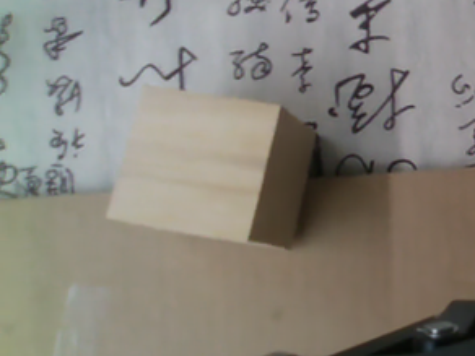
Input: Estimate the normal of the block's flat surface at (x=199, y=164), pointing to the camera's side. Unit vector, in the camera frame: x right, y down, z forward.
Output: x=-0.34, y=-0.12, z=-0.93
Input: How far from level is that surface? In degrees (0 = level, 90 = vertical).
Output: 7°
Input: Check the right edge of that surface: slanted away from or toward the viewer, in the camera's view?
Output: Toward
